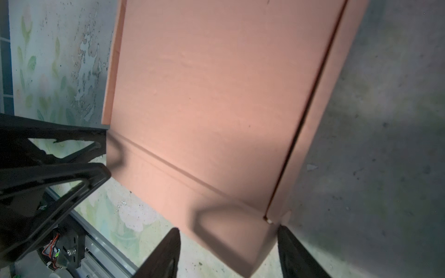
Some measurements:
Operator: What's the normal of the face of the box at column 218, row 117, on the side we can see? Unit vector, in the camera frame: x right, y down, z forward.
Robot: x=-0.45, y=0.03, z=-0.89
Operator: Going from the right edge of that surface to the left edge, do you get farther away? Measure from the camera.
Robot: Yep.
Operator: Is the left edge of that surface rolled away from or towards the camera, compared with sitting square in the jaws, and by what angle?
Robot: Away by 26 deg.
